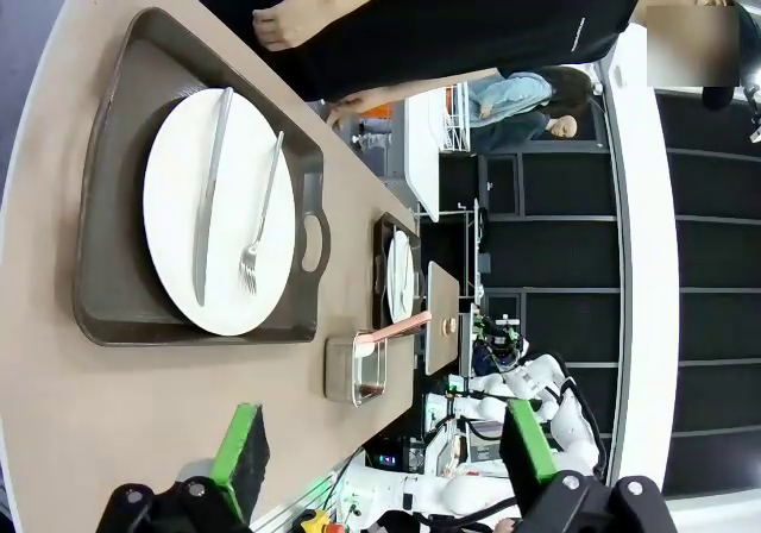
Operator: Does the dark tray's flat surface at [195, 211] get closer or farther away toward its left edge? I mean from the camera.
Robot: closer
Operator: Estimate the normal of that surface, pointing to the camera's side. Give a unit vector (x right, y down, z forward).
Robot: (0.92, -0.03, -0.39)
